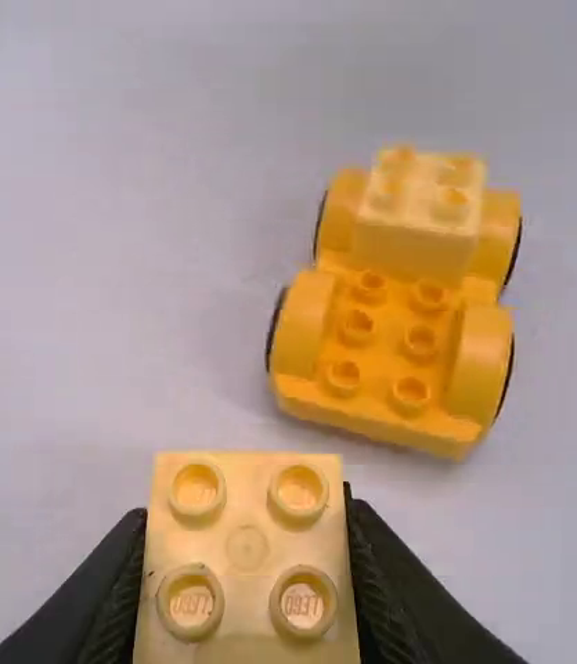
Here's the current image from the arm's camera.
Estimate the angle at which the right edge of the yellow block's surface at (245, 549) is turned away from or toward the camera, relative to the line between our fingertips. 0°
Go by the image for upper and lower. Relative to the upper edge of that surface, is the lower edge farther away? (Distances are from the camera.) no
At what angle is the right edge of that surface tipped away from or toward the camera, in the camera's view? 0°
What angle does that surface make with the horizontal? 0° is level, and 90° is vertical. 4°
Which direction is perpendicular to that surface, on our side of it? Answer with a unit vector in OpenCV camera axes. [0.06, -0.58, -0.81]
